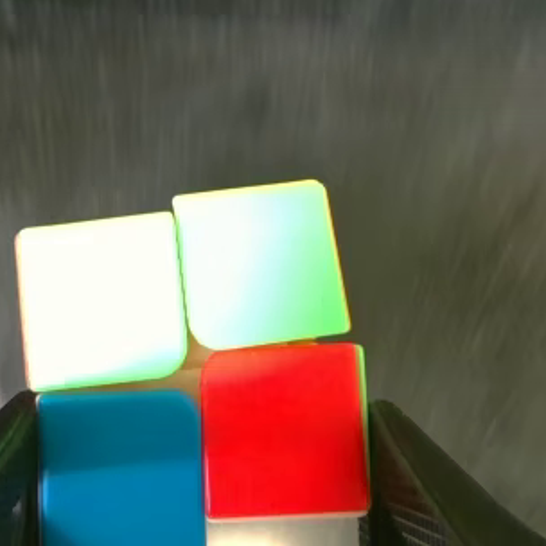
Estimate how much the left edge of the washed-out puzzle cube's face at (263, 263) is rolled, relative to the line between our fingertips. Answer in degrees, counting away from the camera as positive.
-1
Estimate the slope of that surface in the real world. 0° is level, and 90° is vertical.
3 deg
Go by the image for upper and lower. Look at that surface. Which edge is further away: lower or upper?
upper
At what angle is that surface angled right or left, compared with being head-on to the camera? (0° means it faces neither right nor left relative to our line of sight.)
7 deg right
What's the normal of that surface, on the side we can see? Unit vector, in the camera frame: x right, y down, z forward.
[0.13, -0.20, -0.97]
